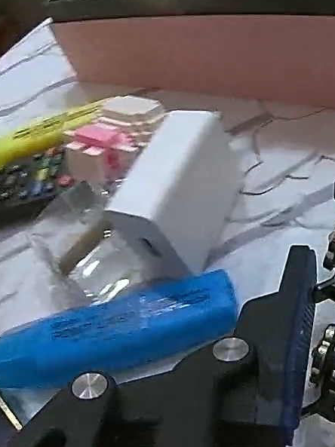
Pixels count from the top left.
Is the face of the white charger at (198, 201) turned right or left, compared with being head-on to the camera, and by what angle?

53 deg right

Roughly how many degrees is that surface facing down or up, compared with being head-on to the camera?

6 deg down

